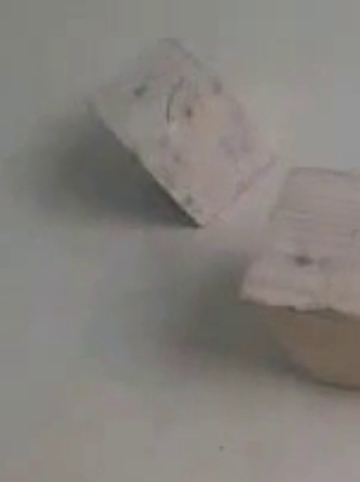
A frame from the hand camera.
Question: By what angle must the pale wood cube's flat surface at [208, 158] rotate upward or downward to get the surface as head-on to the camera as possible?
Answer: Turn it up by 29 deg.

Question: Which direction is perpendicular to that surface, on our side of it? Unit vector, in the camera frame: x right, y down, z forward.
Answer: x=0.43, y=0.47, z=-0.77

